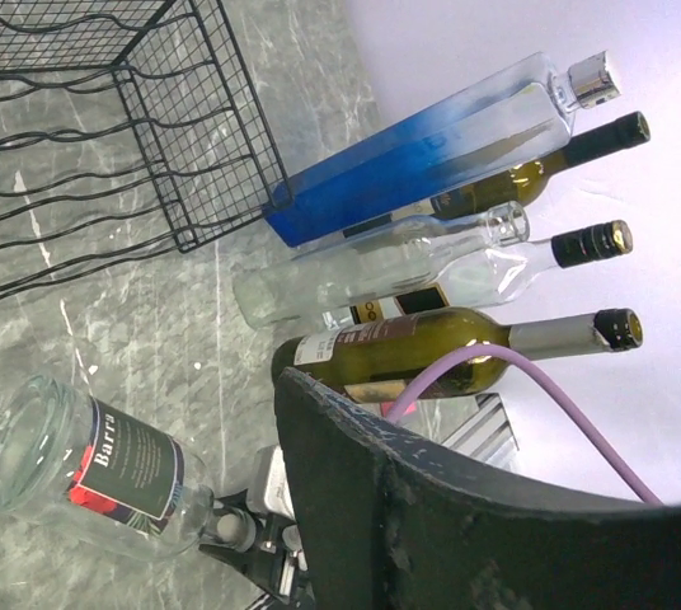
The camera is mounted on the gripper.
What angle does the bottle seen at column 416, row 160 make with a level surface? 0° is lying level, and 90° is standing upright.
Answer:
89°
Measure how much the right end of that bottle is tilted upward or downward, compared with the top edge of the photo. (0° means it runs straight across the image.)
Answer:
23° upward
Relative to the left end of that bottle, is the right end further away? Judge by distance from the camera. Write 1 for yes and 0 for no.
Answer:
0
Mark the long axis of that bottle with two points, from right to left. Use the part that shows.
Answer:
column 613, row 75 and column 269, row 224
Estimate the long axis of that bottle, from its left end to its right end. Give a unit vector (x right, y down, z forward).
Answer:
(0.80, -0.20, -0.56)
